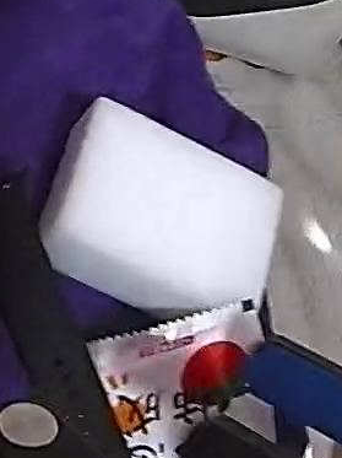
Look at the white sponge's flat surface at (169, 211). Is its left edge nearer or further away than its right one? nearer
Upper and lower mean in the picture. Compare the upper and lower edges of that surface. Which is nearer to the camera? lower
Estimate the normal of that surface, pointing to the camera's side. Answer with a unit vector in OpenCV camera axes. (0.49, -0.24, -0.84)
